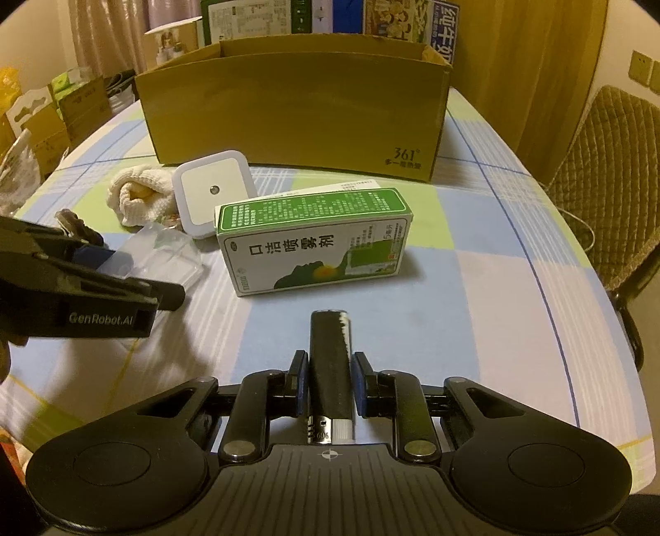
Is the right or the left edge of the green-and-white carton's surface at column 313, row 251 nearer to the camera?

the left edge

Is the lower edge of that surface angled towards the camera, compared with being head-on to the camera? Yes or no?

no

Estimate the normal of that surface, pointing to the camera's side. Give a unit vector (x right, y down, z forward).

(0.18, 0.71, -0.68)

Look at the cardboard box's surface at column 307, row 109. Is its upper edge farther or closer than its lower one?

closer

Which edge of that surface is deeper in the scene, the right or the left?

the left edge

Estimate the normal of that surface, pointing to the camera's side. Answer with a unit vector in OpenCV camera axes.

(-0.17, 0.75, -0.63)

